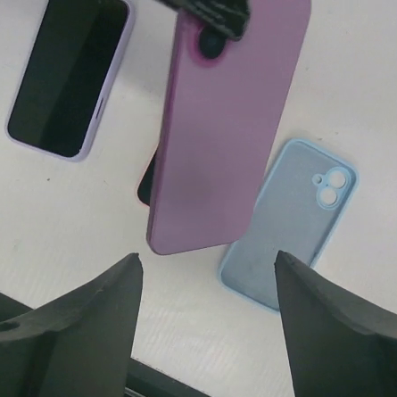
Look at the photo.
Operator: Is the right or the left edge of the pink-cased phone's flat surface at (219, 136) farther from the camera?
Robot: the right edge
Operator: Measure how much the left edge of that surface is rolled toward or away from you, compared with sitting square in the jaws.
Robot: toward me by 33 degrees
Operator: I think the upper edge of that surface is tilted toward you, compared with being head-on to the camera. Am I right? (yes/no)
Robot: yes
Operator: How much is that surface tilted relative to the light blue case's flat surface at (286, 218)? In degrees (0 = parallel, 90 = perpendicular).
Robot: 46 degrees
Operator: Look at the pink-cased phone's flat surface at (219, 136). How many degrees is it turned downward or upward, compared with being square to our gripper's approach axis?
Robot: upward by 13 degrees
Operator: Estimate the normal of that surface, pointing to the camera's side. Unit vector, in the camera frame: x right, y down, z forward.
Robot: x=0.52, y=0.47, z=-0.71
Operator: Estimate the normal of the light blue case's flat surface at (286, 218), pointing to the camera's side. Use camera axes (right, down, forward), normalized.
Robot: x=-0.01, y=-0.03, z=-1.00
